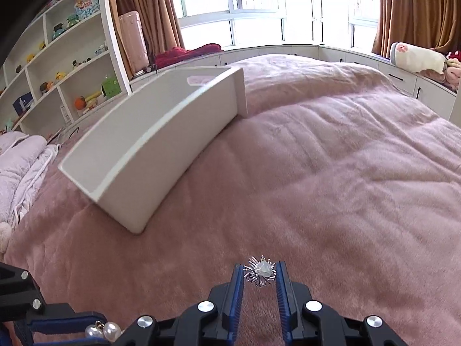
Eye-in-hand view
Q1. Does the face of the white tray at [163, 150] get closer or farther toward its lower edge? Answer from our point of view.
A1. Farther

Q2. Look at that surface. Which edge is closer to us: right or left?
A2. The left edge

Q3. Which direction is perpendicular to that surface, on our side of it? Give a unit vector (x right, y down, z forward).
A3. [0.87, 0.36, -0.33]

